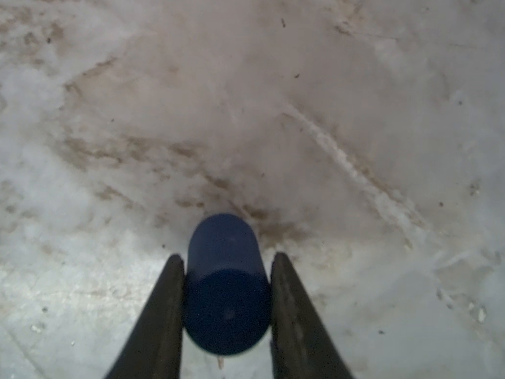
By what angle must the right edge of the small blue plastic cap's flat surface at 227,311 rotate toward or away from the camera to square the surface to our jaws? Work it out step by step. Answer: Normal (right, down, forward): (0.12, 0.35, -0.93)
Line between the fingertips: (1.00, -0.02, 0.08)
Result: Turn it 2 deg toward the camera.
